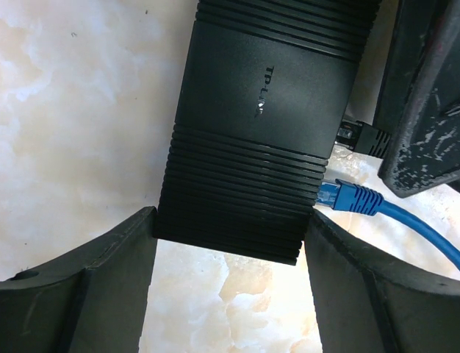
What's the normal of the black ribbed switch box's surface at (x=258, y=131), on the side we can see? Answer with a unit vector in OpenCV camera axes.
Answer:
(0.04, 0.26, -0.96)
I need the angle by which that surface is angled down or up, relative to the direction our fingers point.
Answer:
up by 35 deg
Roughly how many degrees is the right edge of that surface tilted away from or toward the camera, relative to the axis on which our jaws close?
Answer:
away by 2 deg
